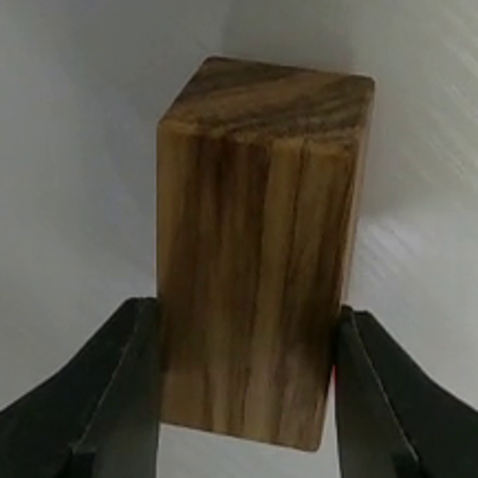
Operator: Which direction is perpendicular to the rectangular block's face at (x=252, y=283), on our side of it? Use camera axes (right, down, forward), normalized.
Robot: (-0.25, 0.50, -0.83)
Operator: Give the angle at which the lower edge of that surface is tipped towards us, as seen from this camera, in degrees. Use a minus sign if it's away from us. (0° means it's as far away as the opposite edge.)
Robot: -34
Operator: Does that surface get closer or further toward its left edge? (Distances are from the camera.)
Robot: Further
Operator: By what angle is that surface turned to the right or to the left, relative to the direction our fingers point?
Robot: 14 degrees left
